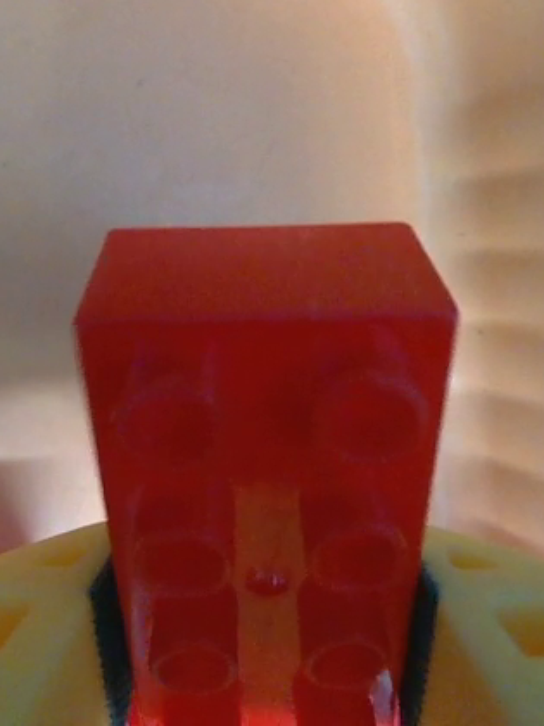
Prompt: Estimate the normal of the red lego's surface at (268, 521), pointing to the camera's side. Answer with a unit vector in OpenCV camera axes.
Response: x=0.05, y=0.50, z=-0.86

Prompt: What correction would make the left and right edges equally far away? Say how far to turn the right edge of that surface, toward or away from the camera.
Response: Turn it 3 degrees toward the camera.

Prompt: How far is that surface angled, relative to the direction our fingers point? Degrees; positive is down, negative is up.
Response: -1

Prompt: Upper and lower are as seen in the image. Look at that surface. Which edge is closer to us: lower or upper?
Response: Upper.

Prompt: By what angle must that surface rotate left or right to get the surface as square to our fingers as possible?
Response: Turn it 3 degrees left.

